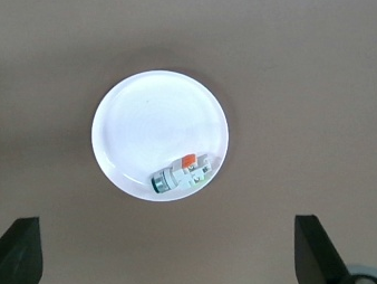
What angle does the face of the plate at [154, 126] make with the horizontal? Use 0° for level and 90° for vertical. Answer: 1 degree
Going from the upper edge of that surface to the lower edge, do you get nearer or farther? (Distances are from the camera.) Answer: farther
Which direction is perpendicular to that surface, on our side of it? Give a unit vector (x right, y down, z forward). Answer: x=-0.01, y=0.32, z=-0.95
